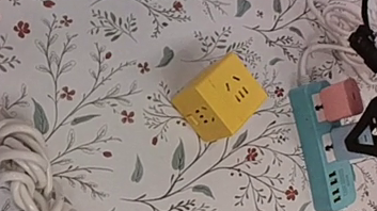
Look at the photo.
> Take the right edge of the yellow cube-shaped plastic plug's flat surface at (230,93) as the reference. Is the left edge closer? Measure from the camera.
Yes.
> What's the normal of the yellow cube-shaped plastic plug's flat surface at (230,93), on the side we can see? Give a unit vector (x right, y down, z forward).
x=0.40, y=-0.21, z=-0.89
